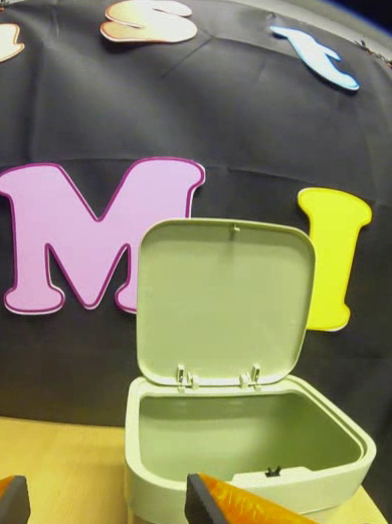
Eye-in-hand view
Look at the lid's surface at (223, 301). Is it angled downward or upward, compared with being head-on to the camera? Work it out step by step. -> Normal (right, down, forward): x=0.16, y=0.10, z=-0.98
Result: Down
